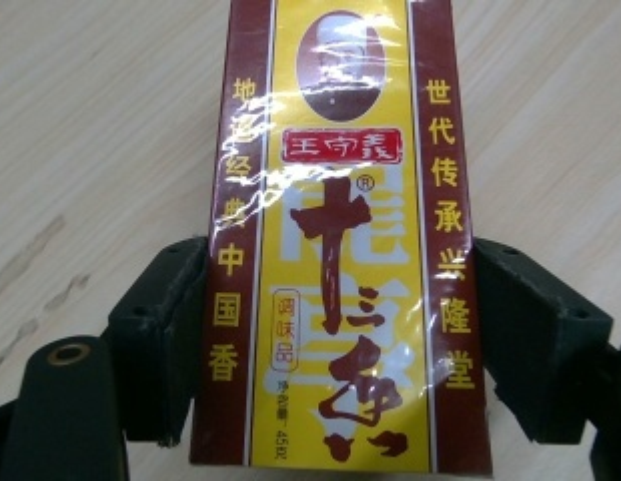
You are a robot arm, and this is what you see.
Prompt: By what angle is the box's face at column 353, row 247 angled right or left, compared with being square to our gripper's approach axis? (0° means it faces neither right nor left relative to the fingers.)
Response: Left by 3°

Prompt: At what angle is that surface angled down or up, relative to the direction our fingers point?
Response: Up by 34°

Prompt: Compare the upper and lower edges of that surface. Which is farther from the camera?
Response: Upper

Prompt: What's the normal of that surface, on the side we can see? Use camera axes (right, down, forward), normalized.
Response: x=-0.02, y=-0.29, z=-0.96

